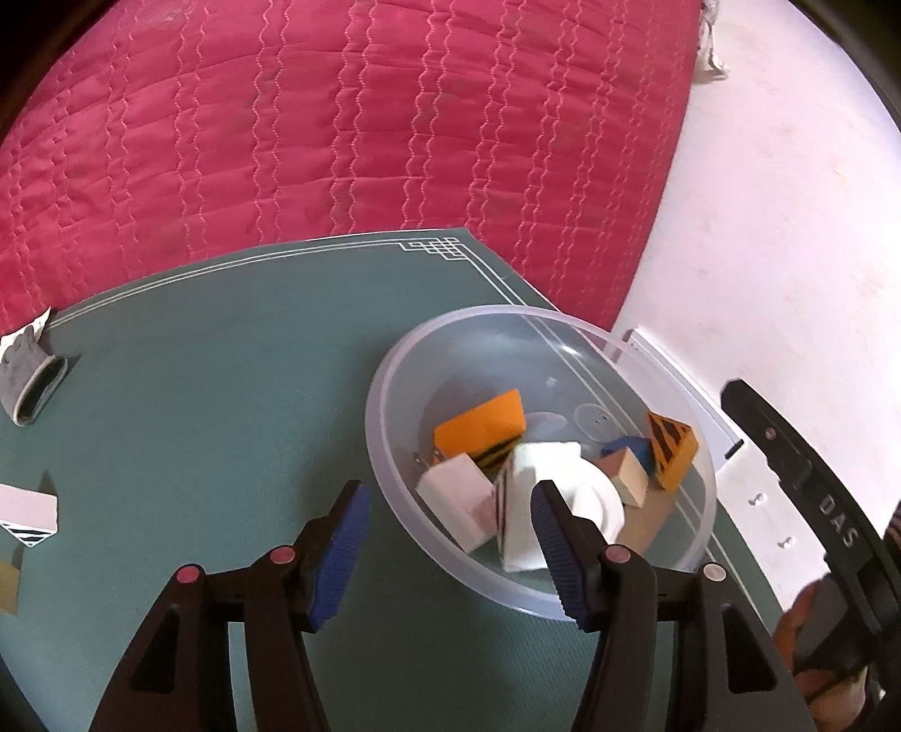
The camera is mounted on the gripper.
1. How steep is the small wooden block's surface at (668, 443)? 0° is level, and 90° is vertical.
53°
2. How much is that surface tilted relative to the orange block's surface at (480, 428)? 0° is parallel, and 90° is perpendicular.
18°
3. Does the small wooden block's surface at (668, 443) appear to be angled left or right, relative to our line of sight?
left
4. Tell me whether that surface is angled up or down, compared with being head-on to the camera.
up
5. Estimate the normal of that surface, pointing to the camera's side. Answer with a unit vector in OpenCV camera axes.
[-0.69, -0.60, -0.41]
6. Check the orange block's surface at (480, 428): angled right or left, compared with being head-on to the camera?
left
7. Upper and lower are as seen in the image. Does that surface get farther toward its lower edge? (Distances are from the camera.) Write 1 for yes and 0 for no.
0
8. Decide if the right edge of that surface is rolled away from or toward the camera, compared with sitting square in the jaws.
toward
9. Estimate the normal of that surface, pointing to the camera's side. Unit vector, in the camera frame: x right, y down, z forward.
[-0.52, -0.55, -0.66]
